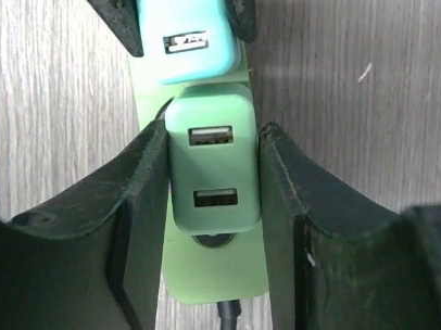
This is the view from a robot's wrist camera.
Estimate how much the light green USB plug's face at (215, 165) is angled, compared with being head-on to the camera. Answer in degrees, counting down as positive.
13
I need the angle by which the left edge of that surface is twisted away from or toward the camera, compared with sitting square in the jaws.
3 deg away from the camera
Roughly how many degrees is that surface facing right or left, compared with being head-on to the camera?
4 deg left
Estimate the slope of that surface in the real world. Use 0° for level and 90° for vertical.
4 deg
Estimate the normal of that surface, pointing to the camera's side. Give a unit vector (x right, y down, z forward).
x=-0.05, y=0.23, z=-0.97
